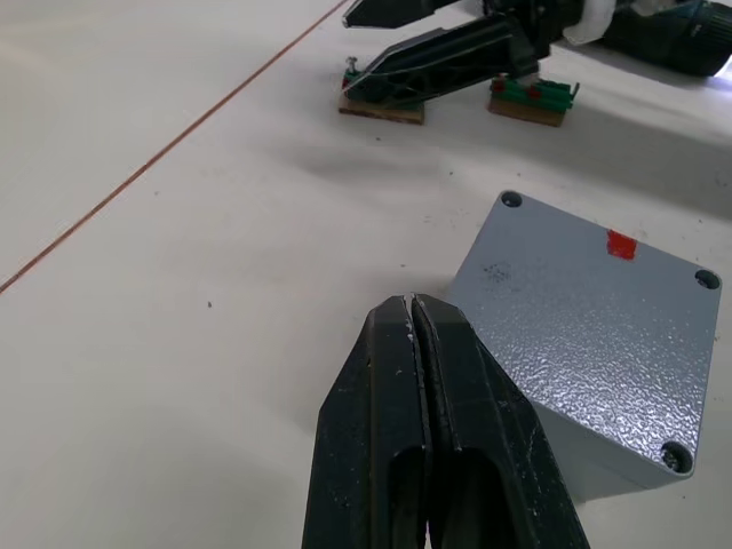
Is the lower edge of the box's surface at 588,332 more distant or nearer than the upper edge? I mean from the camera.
Nearer.
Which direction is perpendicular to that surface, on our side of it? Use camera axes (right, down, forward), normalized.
(0.03, -0.54, -0.84)
